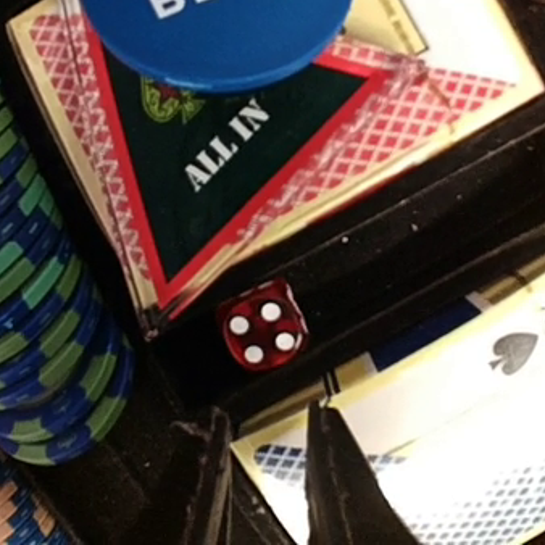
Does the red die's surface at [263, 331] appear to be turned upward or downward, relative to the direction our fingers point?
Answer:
up
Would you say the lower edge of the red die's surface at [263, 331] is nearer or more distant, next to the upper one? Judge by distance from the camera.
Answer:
more distant
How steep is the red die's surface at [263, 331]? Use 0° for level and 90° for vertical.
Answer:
5°
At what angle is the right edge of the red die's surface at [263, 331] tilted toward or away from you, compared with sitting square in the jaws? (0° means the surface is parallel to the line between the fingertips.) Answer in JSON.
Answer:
{"direction": "away", "degrees": 3}
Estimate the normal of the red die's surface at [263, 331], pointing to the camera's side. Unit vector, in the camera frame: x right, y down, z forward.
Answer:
[0.06, 0.15, -0.99]
